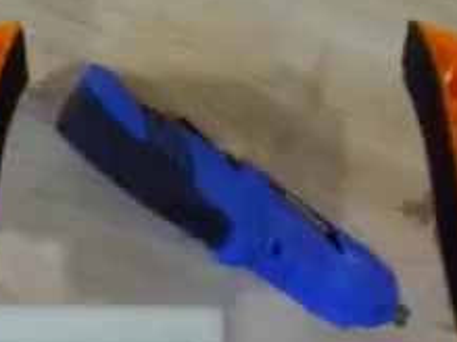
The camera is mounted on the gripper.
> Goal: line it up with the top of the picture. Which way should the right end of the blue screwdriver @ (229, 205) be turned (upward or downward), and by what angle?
turn it 34° up
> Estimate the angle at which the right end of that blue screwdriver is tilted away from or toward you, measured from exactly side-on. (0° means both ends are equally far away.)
22° away
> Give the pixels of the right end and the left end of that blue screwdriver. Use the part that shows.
(404, 323) and (67, 95)
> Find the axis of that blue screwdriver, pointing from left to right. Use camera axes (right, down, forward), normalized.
x=0.78, y=0.53, z=0.33
